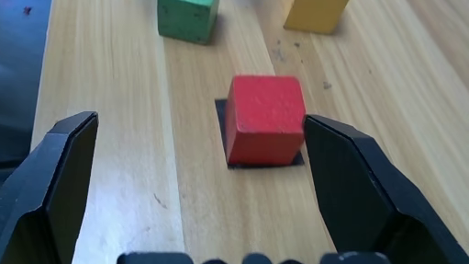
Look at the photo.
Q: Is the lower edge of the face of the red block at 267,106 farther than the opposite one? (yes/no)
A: no
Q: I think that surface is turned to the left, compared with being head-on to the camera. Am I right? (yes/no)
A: no
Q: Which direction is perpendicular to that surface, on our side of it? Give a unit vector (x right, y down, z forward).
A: (0.19, -0.51, -0.84)
